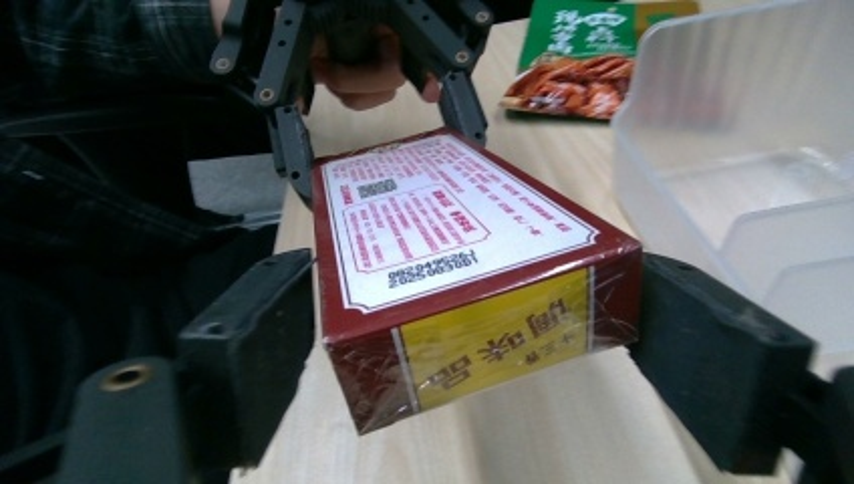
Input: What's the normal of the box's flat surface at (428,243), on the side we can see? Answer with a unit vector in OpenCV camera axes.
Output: x=-0.15, y=-0.84, z=-0.52
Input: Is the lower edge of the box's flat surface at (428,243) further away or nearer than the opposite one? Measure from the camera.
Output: Nearer
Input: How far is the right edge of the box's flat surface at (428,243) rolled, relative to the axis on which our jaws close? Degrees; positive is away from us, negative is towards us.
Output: -9
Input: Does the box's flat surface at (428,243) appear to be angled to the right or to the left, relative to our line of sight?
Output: To the left
